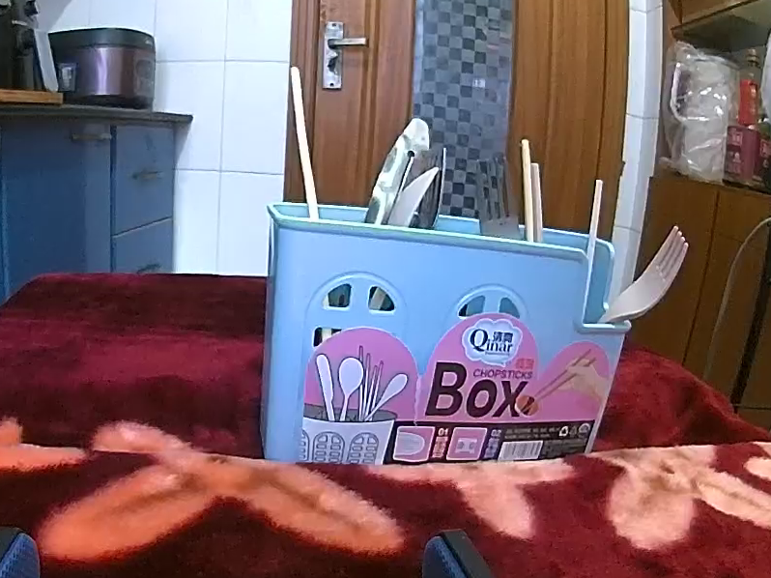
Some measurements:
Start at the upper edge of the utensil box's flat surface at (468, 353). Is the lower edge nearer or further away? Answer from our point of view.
Further away
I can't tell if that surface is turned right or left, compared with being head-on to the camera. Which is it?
Right
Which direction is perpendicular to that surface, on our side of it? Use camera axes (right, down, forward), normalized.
x=0.27, y=0.25, z=-0.93
